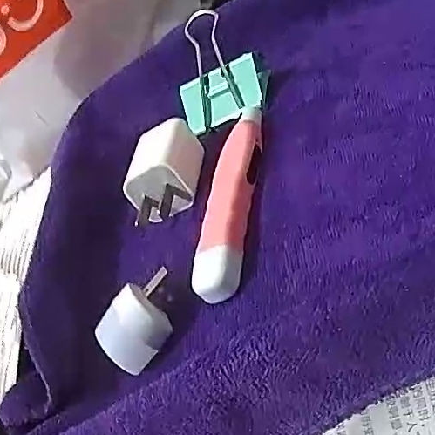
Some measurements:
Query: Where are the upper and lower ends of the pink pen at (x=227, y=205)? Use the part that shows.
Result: (x=249, y=108) and (x=215, y=304)
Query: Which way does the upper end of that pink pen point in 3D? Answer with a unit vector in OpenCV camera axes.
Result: [0.13, -0.77, 0.63]
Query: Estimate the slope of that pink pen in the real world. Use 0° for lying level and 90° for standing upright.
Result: 1°
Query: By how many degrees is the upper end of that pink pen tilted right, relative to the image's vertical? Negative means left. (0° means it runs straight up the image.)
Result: 10
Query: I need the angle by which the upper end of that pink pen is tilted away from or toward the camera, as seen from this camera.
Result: Away by 42°
